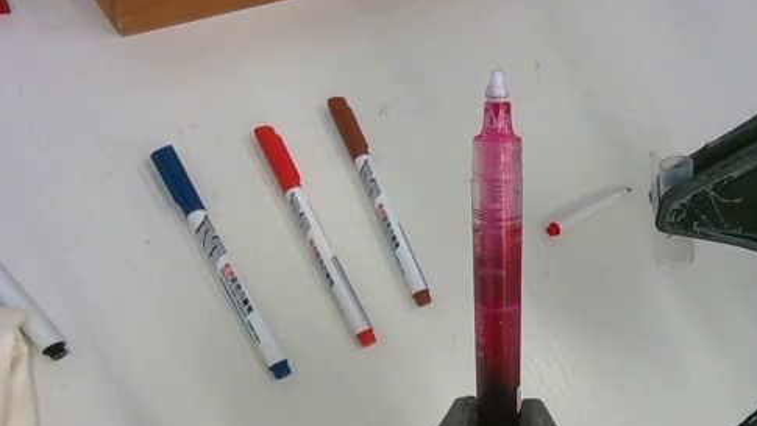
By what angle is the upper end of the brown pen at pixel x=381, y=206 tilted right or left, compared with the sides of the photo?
Left by 23 deg.

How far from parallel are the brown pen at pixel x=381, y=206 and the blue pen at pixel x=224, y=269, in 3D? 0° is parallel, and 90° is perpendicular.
6 deg.

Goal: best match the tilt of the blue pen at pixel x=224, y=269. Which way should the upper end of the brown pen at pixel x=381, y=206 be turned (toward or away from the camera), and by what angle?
Turn it toward the camera by 3 deg.

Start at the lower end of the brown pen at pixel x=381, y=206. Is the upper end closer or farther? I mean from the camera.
Farther.

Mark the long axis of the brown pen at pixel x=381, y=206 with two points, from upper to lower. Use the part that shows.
x=334, y=97 and x=425, y=306

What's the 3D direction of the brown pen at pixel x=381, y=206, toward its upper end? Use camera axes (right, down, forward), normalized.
(-0.36, -0.86, 0.37)

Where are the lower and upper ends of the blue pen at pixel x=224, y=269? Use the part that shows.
x=283, y=378 and x=160, y=149

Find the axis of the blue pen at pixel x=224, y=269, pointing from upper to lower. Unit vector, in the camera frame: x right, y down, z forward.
(0.46, 0.83, -0.32)

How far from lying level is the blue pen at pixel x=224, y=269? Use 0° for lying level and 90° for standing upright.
0 deg.

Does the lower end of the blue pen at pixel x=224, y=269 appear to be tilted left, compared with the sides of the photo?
No.

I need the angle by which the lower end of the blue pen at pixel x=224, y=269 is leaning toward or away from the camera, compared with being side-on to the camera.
Toward by 21 deg.

